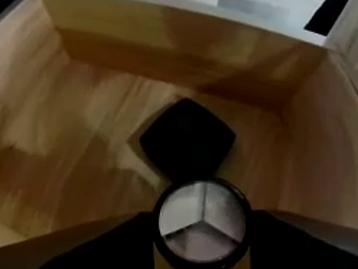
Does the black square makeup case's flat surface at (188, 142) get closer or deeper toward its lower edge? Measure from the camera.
closer
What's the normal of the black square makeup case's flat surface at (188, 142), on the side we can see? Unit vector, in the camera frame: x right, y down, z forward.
x=0.04, y=-0.38, z=-0.92
